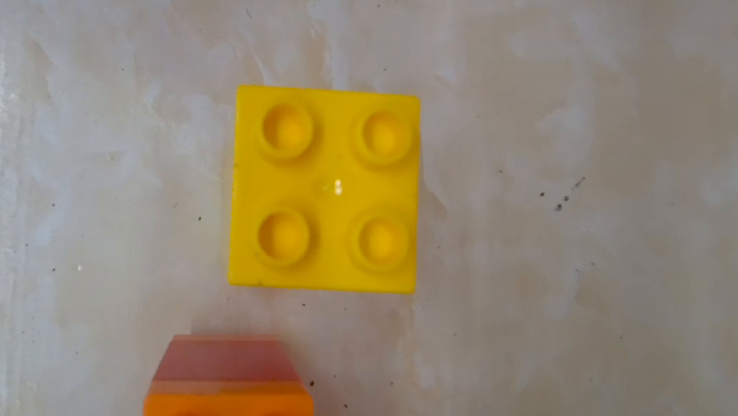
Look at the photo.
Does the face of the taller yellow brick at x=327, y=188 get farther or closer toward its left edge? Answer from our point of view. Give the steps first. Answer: Normal (right, down, forward): (0.31, -0.07, -0.95)
Result: closer
